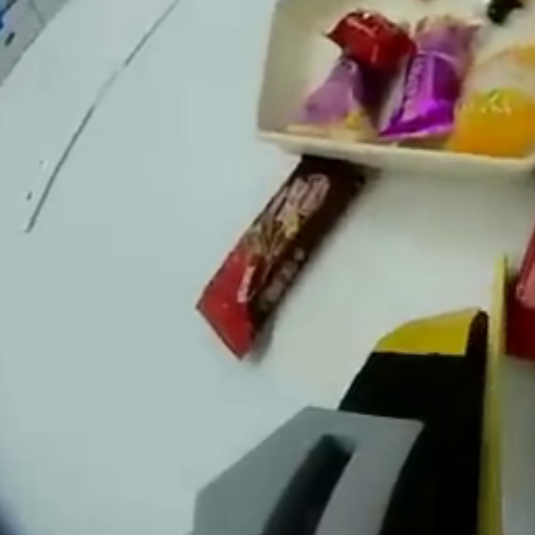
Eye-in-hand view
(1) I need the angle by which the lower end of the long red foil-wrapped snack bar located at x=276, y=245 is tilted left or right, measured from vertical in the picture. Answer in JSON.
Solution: {"direction": "left", "degrees": 34}
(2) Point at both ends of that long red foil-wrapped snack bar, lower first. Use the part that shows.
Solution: x=217, y=340 and x=343, y=153
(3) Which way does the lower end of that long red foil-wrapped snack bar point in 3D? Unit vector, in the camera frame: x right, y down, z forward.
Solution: x=-0.59, y=0.81, z=0.01
